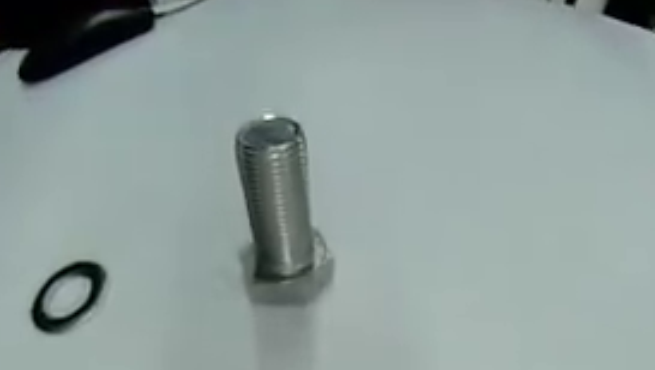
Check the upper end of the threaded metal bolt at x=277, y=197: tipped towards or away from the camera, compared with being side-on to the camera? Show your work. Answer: Ends: upper x=264, y=116; lower x=290, y=279
Axis, lower to upper (right, down, forward): [-0.04, -0.79, -0.61]
Result: towards the camera
